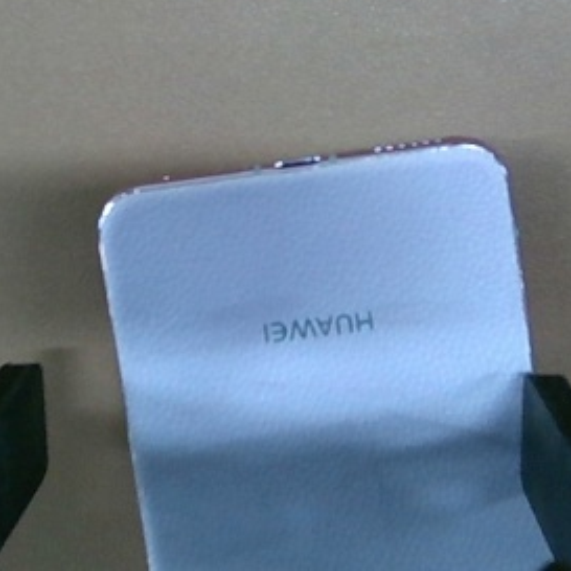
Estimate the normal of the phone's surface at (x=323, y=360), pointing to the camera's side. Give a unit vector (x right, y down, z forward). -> (-0.07, 0.28, -0.96)
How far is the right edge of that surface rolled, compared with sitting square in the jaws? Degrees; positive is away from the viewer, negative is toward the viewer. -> 0
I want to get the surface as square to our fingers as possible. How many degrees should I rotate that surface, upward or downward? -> turn it downward by 3 deg
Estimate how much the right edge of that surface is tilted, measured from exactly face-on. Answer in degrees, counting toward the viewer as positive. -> 1
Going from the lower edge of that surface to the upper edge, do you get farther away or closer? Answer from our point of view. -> closer
